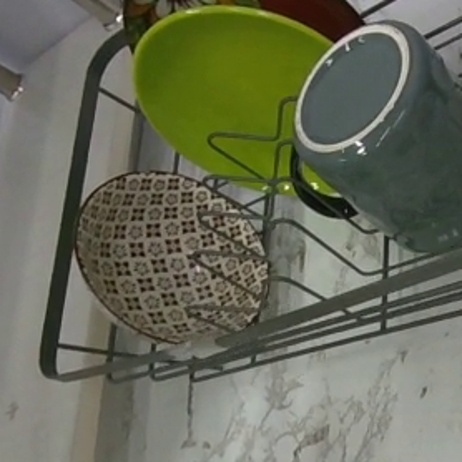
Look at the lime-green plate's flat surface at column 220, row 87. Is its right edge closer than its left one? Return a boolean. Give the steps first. Normal (right, down, forward): x=-0.23, y=0.76, z=-0.60
Result: True
